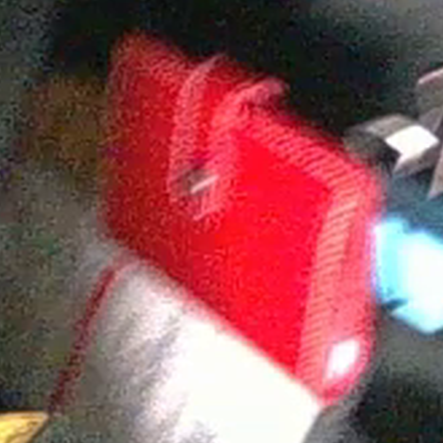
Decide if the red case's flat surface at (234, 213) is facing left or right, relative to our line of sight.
left
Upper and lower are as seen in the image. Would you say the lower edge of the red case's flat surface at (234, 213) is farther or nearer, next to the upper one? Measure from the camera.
farther
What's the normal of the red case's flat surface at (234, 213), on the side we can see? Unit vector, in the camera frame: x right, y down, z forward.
x=-0.76, y=0.33, z=-0.55
